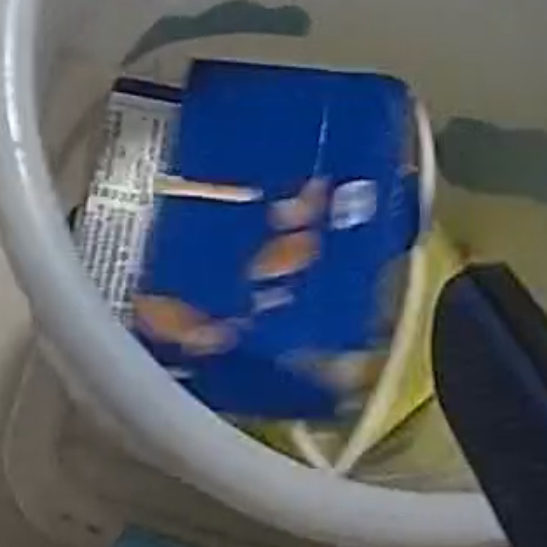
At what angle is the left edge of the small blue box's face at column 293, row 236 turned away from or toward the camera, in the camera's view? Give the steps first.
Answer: Normal (right, down, forward): (0.09, -0.26, -0.96)
Result: 6° toward the camera
